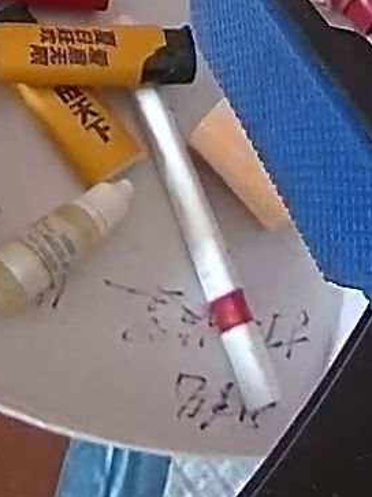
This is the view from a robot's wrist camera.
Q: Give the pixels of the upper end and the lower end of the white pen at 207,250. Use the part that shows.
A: 145,87 and 263,411
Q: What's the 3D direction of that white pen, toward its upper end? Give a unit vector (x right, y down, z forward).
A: [-0.36, -0.92, 0.15]
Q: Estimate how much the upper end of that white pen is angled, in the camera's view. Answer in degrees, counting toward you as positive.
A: -8
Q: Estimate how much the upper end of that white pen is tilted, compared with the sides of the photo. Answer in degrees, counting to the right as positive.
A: -20
